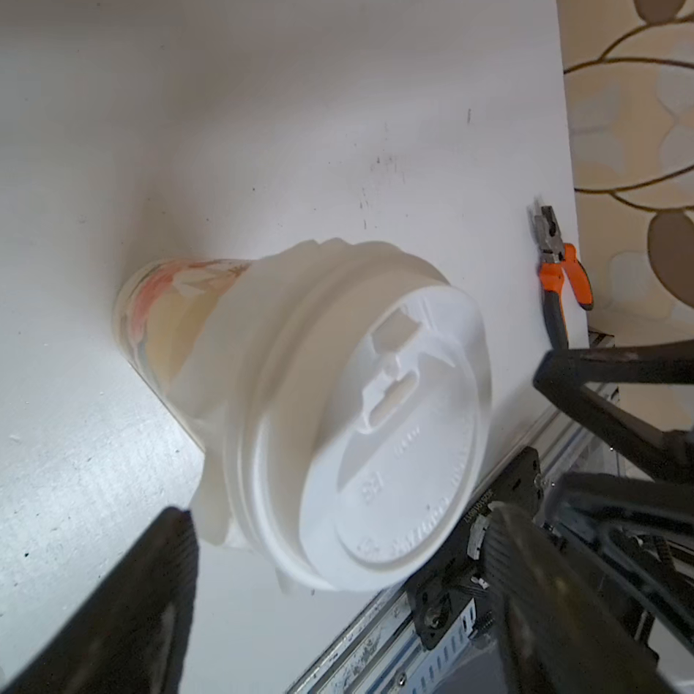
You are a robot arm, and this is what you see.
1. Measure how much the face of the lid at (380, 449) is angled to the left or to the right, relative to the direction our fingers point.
42 degrees right.
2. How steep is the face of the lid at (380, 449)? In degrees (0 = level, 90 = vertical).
4 degrees.
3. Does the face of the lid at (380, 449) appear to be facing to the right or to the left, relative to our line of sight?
Right.
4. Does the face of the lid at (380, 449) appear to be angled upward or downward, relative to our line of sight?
Down.
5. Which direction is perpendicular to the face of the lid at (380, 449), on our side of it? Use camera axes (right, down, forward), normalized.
x=0.65, y=0.26, z=-0.71
